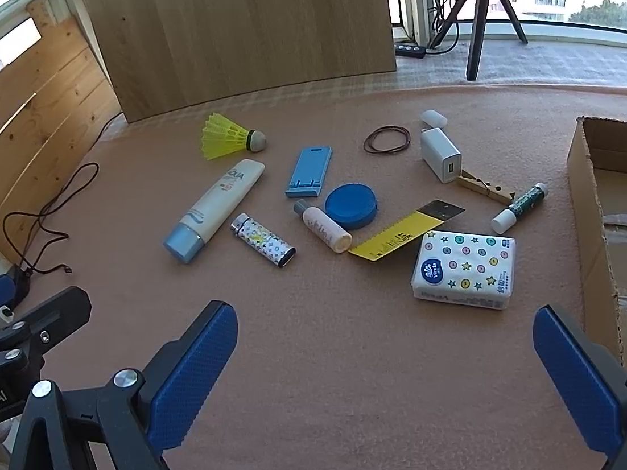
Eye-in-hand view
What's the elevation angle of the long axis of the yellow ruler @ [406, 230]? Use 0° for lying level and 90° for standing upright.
1°
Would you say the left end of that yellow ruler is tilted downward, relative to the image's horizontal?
Yes
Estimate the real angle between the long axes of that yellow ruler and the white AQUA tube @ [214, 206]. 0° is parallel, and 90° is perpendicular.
33°
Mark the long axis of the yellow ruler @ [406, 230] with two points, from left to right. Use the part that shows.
[353, 259] and [459, 200]
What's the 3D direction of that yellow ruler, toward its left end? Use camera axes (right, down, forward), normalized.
x=-0.89, y=0.46, z=-0.07
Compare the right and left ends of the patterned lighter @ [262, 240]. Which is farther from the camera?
Left
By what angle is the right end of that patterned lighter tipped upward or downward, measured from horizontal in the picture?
Down by 36°
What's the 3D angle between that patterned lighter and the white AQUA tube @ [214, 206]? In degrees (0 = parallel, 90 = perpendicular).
80°
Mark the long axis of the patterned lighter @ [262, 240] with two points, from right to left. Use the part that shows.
[290, 260] and [234, 219]
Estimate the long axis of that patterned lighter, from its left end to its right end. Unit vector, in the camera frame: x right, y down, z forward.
x=0.70, y=0.42, z=-0.57
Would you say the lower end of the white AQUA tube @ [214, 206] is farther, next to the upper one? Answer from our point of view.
No
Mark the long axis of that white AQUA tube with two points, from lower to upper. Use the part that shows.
[172, 254] and [258, 159]
